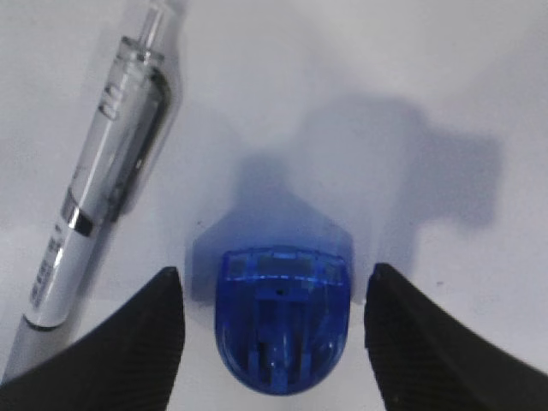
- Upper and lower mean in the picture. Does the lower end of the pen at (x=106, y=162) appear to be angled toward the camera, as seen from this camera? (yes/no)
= no
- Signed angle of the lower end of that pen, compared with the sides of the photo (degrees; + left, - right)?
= 21
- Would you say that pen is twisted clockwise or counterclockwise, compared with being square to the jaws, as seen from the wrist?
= clockwise
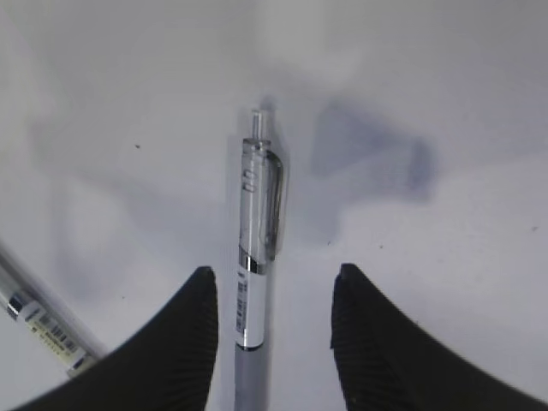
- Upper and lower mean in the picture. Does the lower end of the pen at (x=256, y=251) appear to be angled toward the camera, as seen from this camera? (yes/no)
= no
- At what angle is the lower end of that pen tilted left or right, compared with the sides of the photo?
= 3° left
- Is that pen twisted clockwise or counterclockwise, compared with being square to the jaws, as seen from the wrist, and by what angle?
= 4° clockwise
